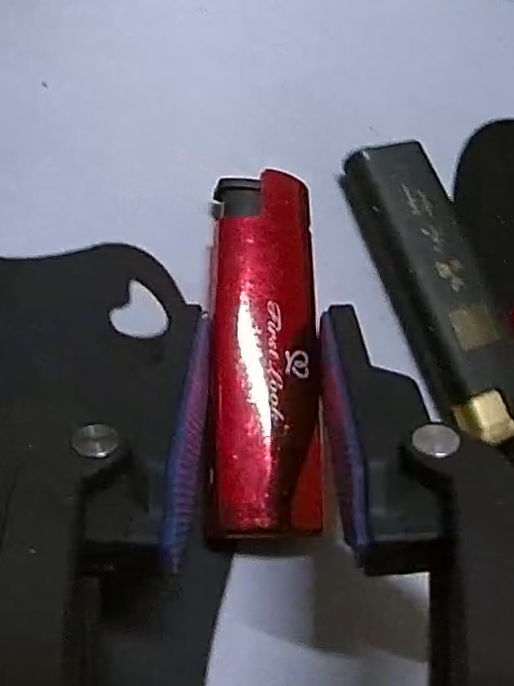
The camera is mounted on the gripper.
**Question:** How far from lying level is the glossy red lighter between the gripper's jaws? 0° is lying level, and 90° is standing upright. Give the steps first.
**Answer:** Ends: upper x=263, y=170; lower x=270, y=539
Axis, lower to upper (right, down, forward): (-0.01, -0.95, 0.32)
Up: (0.22, -0.32, -0.92)
Result: 0°

